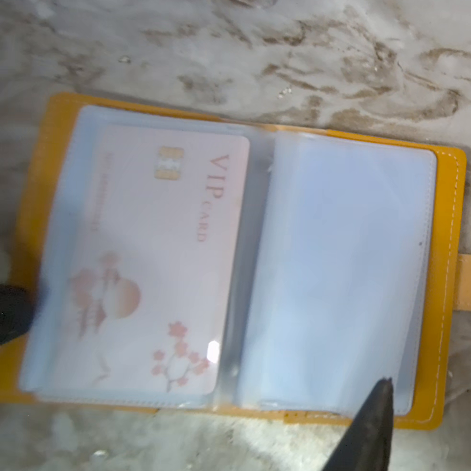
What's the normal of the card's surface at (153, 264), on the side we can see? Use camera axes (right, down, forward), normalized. [-0.45, -0.08, -0.89]
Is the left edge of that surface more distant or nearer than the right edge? more distant
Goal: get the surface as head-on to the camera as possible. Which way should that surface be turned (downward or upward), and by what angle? turn it down by 1°
